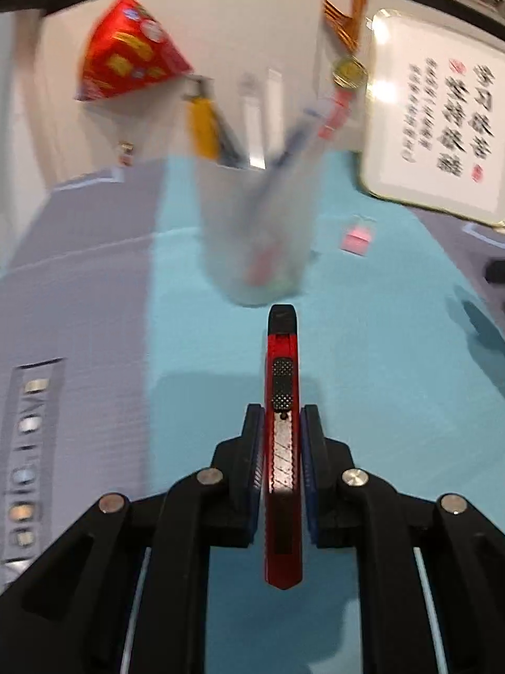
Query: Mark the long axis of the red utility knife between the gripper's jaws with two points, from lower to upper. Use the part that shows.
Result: 285,589 and 281,304
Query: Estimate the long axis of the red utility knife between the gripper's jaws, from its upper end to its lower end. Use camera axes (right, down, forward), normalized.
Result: (-0.05, 0.78, -0.62)
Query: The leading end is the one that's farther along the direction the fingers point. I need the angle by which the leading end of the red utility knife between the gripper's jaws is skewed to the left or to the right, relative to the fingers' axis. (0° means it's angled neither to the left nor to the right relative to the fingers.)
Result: 1° to the left
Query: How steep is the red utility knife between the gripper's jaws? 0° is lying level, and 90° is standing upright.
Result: 1°
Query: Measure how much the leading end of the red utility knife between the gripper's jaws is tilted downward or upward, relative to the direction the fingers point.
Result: 36° upward
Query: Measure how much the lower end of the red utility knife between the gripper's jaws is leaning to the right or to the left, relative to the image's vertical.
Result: 1° to the right
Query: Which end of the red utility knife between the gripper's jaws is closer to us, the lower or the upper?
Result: The lower end
